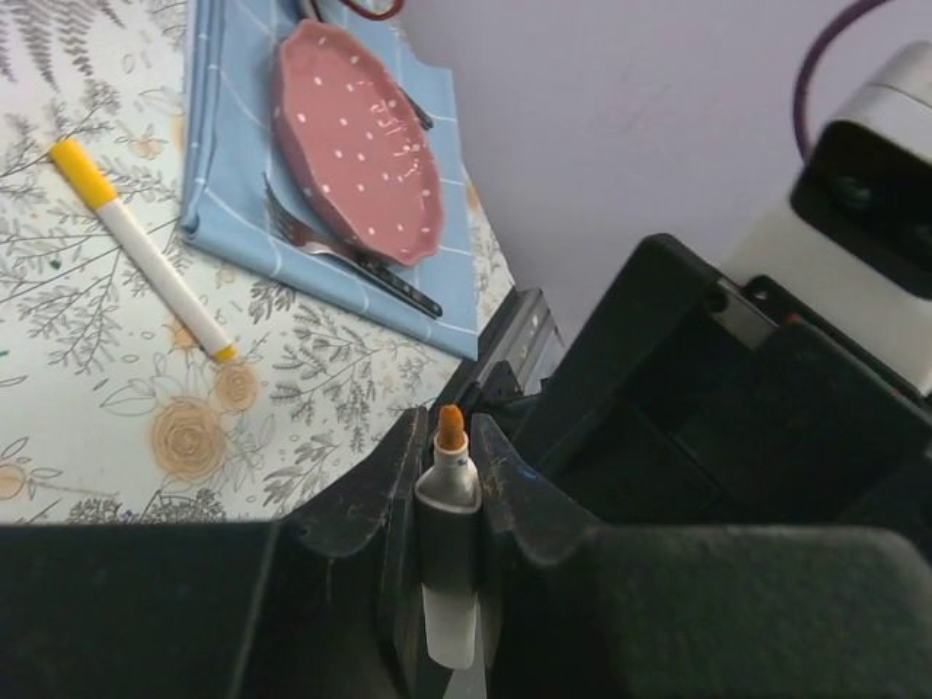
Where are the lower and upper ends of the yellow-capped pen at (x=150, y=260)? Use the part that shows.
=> (x=229, y=359) and (x=56, y=143)
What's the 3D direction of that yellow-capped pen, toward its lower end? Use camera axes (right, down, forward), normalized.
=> [0.45, 0.78, 0.43]
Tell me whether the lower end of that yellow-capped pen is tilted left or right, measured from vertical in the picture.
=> right
